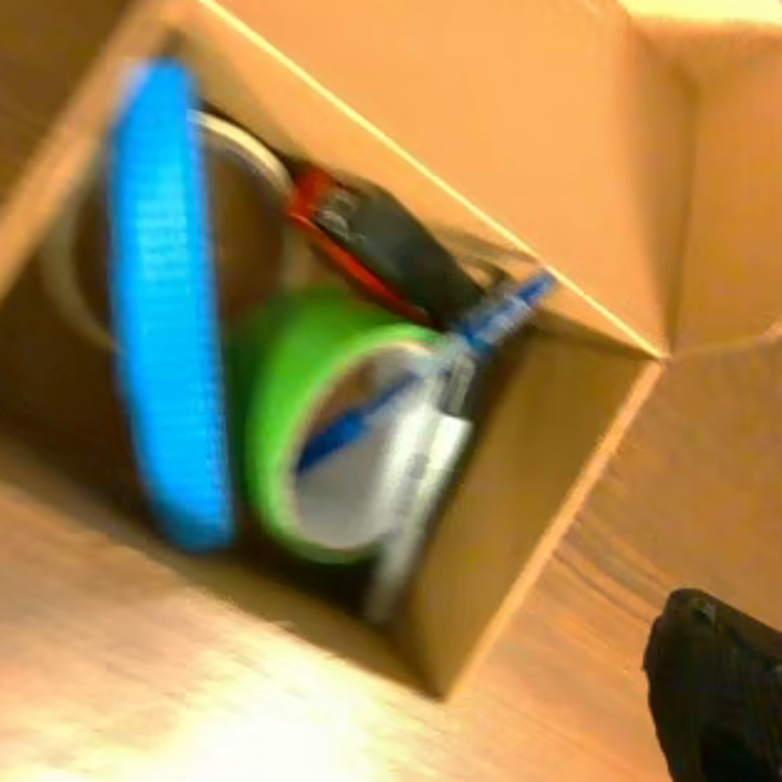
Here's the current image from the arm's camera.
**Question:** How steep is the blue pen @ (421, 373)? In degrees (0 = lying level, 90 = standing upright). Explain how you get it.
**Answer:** Ends: right (551, 275); left (296, 467)
Axis, left to right (right, down, forward): (0.70, -0.53, -0.48)
Up: (0.42, 0.22, -0.88)
Result: 37 degrees

